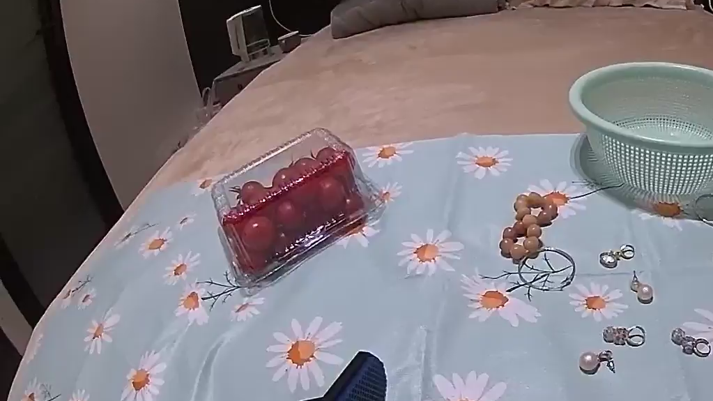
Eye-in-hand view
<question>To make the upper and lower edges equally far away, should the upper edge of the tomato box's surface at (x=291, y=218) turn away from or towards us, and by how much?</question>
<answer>Turn it 4 degrees away from us</answer>
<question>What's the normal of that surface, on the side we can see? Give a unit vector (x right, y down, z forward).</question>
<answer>(0.25, 0.04, -0.97)</answer>
